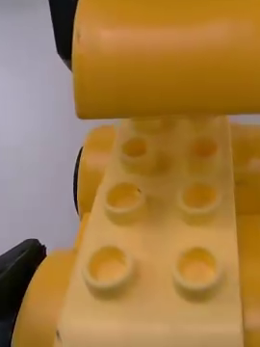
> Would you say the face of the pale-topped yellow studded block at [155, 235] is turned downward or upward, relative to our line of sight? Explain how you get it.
Normal (right, down, forward): x=-0.10, y=-0.62, z=-0.78
Result: up
